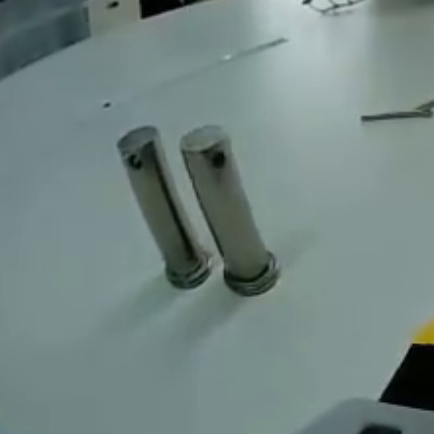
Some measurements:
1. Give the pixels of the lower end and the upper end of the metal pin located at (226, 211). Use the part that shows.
(259, 293) and (202, 127)
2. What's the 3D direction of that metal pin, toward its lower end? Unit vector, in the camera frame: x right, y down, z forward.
[0.29, 0.78, 0.55]
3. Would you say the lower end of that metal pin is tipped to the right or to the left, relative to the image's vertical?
Right.
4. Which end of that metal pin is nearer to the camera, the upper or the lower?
Upper.
